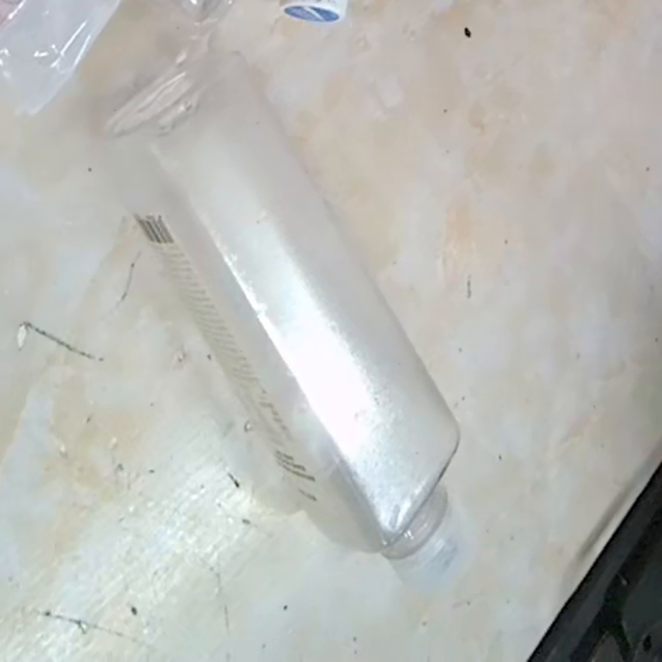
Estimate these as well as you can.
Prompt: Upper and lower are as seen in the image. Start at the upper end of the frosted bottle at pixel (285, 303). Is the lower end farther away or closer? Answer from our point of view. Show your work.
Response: Ends: lower (441, 578); upper (157, 75)
Axis, upper to lower (right, down, forward): [0.51, 0.74, 0.43]
Result: Farther away

